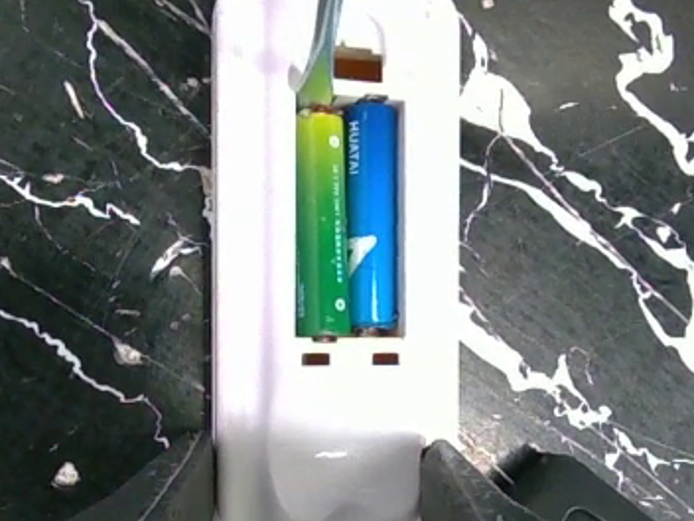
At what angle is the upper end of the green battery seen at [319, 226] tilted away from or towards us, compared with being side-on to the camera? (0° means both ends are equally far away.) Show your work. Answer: Ends: upper [314, 109]; lower [324, 338]
Axis, lower to upper (right, down, forward): [-0.04, -1.00, 0.09]
Result: 8 degrees away from us
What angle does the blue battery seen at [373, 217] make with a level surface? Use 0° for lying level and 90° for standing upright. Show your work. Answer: Ends: upper [375, 99]; lower [372, 330]
Axis, lower to upper (right, down, forward): [0.01, -0.99, 0.11]
Up: [0.25, -0.12, -0.96]
Result: 1 degree
